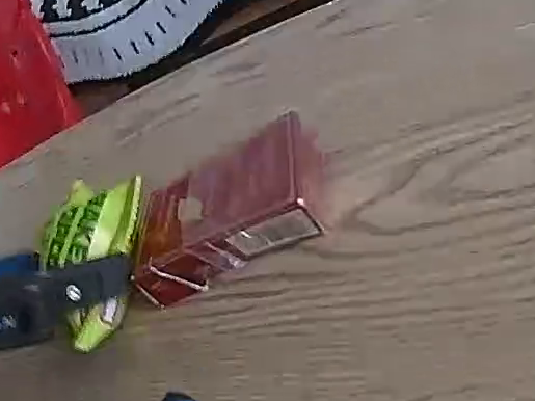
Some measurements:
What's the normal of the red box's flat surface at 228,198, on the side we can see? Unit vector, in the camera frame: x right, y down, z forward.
x=-0.53, y=-0.59, z=-0.61
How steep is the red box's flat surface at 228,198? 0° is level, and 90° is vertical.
5°.
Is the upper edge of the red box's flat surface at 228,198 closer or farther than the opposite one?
Farther.
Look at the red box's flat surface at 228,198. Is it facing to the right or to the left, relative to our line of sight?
Left.
